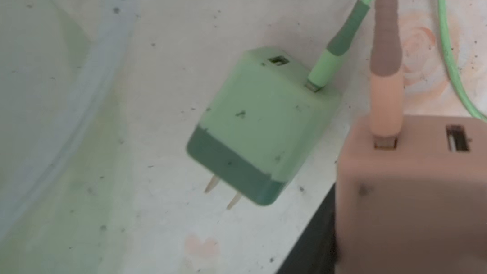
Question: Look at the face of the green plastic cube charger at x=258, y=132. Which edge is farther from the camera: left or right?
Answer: Left.

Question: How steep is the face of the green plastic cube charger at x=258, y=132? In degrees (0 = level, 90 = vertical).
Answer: 3°.

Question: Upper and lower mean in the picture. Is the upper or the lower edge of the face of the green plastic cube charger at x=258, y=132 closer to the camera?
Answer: Upper.

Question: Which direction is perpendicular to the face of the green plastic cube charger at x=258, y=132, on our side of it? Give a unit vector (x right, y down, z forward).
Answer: [-0.47, 0.31, -0.83]

